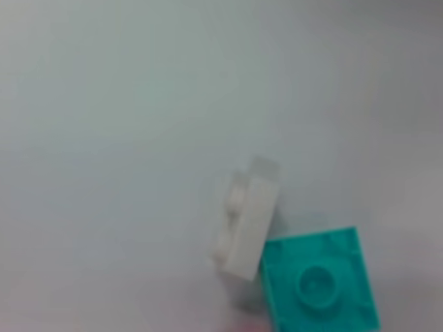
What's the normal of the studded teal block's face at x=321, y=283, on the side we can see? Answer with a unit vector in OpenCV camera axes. (0.14, -0.14, -0.98)
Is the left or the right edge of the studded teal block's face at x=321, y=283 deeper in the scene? The right edge
